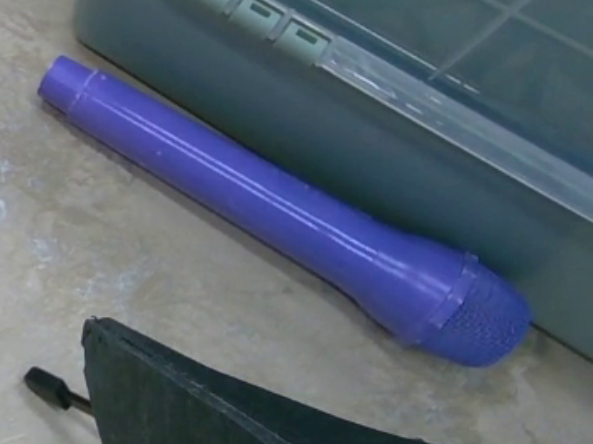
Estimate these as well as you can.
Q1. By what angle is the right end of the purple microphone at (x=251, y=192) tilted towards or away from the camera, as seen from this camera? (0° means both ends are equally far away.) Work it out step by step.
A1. Ends: right (x=514, y=348); left (x=47, y=72)
Axis, left to right (right, down, forward): (0.83, 0.54, 0.12)
Result: away by 4°

